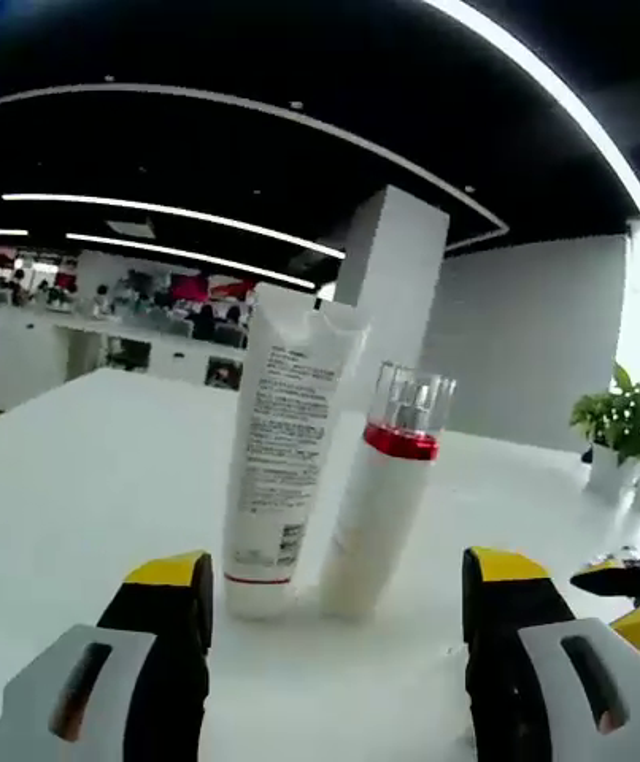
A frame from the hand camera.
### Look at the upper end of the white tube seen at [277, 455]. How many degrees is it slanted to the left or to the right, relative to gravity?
1 degree left.

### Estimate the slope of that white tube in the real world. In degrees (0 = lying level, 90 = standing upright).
85 degrees.

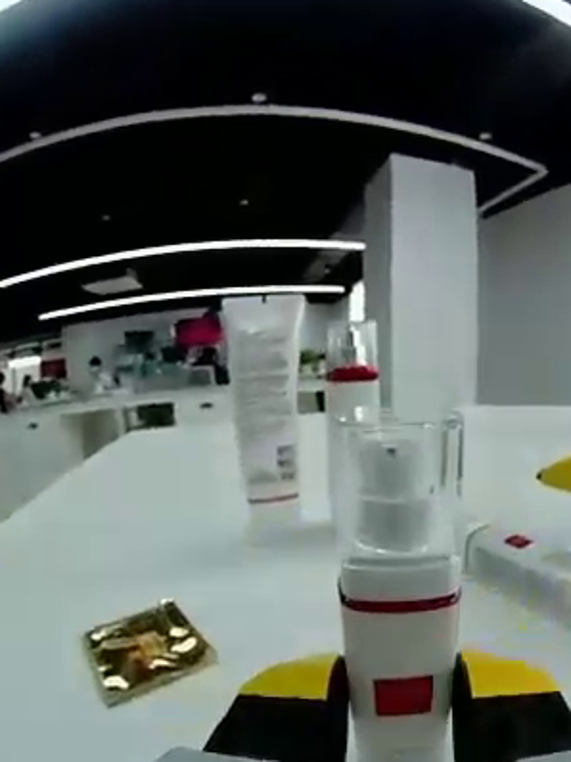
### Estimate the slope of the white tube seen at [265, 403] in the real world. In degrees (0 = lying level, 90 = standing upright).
85 degrees.

